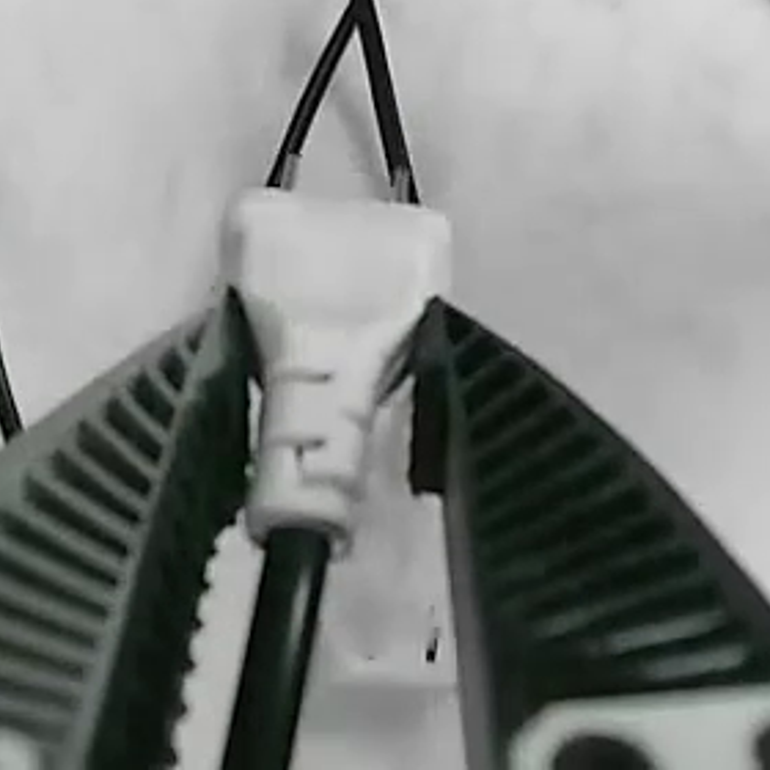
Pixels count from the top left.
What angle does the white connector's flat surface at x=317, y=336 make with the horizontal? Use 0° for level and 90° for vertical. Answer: 23 degrees
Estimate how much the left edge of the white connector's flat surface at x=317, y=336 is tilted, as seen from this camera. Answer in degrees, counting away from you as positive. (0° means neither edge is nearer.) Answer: -3
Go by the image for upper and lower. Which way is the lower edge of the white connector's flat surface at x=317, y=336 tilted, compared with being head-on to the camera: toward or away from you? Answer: Toward me
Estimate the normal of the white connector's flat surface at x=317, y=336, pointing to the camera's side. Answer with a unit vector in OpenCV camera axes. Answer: (0.10, -0.42, -0.90)
